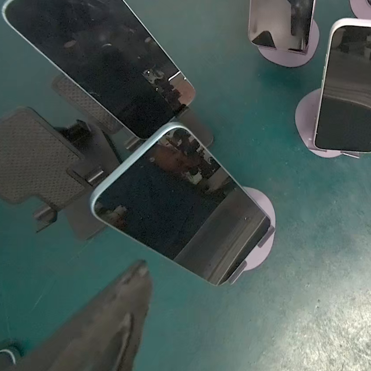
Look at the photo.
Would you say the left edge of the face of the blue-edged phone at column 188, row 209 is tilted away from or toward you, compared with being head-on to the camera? Toward me.
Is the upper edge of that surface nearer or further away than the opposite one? Nearer.
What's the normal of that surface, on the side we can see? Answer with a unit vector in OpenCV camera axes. (0.38, 0.47, -0.79)
